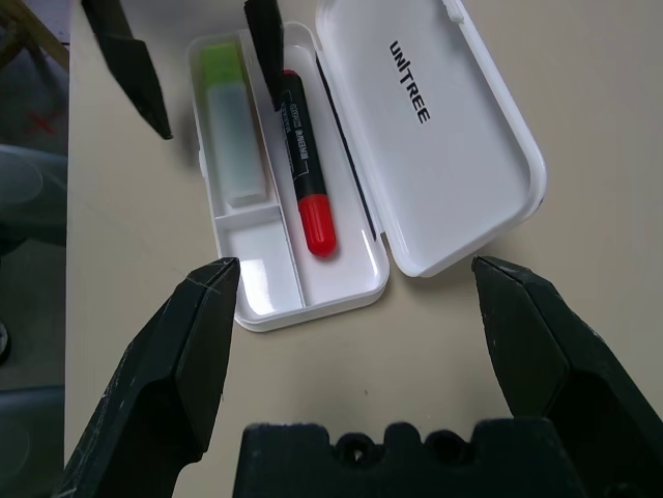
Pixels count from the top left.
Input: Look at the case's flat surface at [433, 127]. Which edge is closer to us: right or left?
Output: Right
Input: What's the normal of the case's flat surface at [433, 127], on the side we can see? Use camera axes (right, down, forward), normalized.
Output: x=-0.84, y=0.02, z=-0.54
